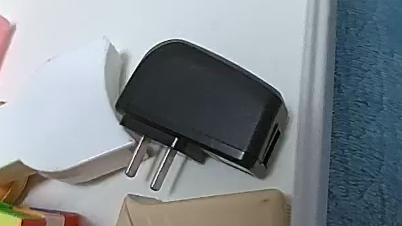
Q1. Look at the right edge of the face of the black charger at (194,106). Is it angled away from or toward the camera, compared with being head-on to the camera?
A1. toward

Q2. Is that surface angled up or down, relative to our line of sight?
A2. up

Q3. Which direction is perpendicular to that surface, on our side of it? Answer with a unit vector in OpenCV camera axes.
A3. (-0.32, -0.33, -0.89)

